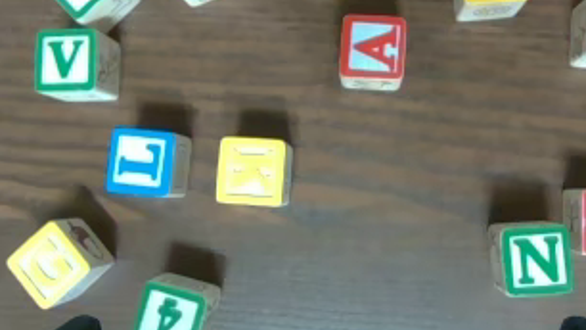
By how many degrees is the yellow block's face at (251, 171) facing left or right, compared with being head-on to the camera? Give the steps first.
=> Normal (right, down, forward): [-0.10, -0.04, -0.99]
Result: Left by 10°.
